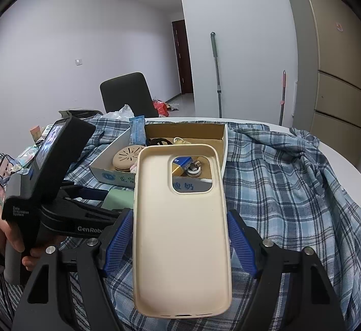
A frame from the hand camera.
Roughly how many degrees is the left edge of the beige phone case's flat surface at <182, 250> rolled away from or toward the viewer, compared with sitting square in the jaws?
2 deg away from the viewer

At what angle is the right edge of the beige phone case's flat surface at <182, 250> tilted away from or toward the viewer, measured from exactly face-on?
1 deg toward the viewer

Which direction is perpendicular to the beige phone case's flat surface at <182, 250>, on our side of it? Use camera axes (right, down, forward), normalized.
(-0.03, -0.59, -0.81)

